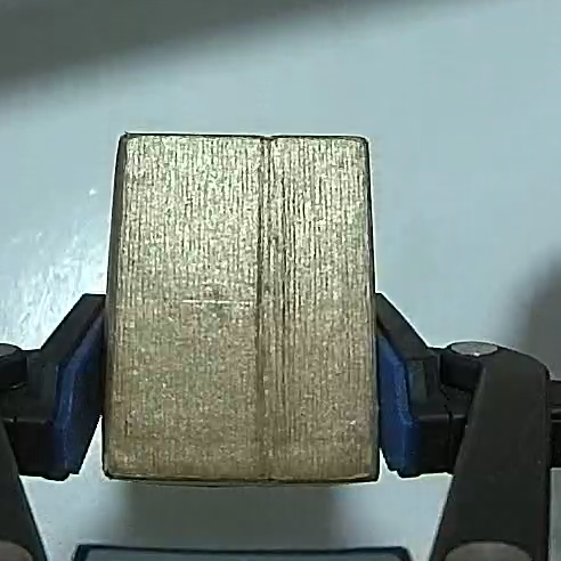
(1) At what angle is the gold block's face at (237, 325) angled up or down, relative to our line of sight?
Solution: 9 deg up
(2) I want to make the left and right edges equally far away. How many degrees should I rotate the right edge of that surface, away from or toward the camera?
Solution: 0 deg
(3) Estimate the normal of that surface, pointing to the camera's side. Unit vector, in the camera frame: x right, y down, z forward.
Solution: [0.04, -0.21, -0.98]
